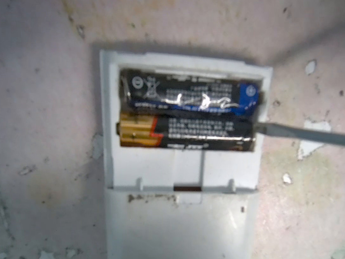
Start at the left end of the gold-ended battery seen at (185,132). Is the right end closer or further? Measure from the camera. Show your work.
Ends: right (255,134); left (116,129)
Axis, left to right (right, down, forward): [0.99, 0.03, 0.12]
Result: Further.
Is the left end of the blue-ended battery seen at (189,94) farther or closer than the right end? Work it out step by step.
Ends: left (120,87); right (259,101)
Axis, right to left (right, down, forward): [-0.99, -0.06, -0.13]
Result: Closer.
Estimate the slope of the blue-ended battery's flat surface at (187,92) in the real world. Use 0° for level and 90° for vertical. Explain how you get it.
Normal (right, down, forward): [0.13, -0.12, -0.98]
Up: [0.12, -0.01, -0.99]
Result: 6°.
